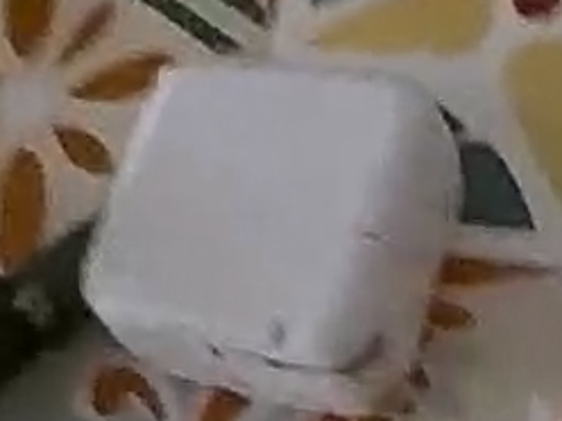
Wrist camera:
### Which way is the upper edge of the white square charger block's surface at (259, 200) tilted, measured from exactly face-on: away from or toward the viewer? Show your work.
Normal (right, down, forward): (-0.31, -0.43, -0.84)
Result: away from the viewer

